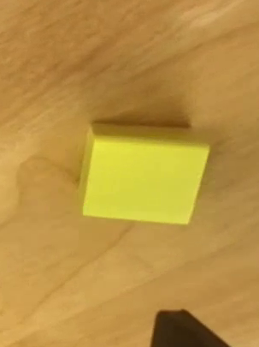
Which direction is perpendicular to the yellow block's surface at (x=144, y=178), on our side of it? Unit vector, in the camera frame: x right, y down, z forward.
(0.07, 0.41, -0.91)
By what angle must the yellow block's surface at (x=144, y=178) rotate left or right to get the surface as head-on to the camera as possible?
Turn it left by 6°.
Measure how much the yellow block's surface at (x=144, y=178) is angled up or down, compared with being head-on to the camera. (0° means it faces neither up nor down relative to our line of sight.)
Down by 25°.
